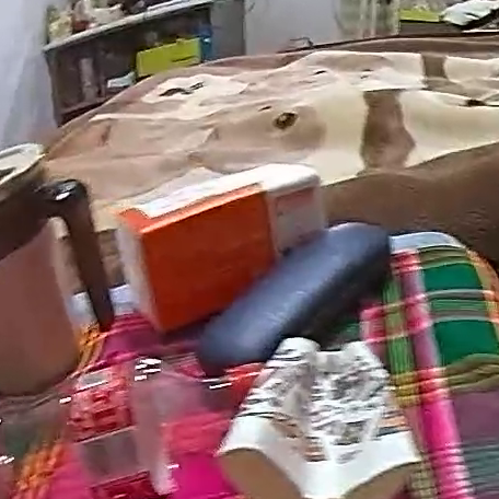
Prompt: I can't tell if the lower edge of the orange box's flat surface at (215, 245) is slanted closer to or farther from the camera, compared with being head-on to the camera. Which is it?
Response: farther

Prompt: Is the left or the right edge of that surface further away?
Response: right

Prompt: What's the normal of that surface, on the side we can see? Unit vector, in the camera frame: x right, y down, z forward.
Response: x=0.36, y=0.14, z=-0.92

